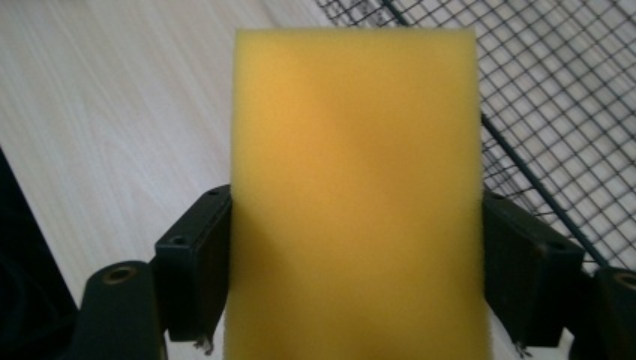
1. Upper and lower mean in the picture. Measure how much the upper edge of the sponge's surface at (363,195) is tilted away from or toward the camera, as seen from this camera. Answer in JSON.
{"direction": "away", "degrees": 2}
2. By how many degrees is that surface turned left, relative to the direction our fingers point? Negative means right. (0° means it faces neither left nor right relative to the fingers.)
1
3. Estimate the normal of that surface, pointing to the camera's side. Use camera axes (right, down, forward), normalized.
x=-0.01, y=-0.08, z=-1.00
